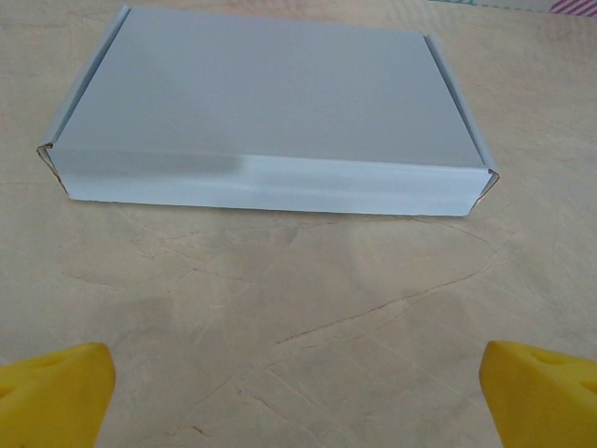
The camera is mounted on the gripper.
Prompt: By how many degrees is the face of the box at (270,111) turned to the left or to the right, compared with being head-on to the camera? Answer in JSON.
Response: {"direction": "right", "degrees": 5}

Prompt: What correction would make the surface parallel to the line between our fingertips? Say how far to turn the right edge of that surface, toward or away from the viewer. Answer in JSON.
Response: {"turn": "toward", "degrees": 6}

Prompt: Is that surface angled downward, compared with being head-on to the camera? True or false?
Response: false

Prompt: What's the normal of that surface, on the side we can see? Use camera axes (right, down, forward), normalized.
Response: x=0.11, y=-0.59, z=-0.80

